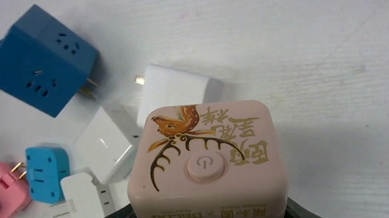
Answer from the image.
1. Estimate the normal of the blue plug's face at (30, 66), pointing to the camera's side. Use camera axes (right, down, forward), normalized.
[0.09, 0.54, -0.84]
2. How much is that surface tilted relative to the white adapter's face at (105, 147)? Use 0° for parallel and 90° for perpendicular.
47°.
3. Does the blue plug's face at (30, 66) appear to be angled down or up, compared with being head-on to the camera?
Down.
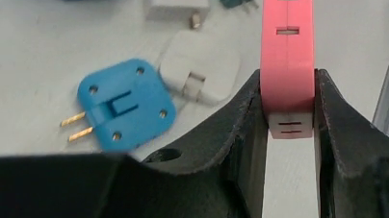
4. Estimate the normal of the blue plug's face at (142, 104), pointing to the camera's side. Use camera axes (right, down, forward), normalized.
[0.25, -0.31, -0.92]
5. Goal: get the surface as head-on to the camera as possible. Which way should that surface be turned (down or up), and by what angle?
Turn it 19° down.
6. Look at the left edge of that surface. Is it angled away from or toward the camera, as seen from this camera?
Toward.
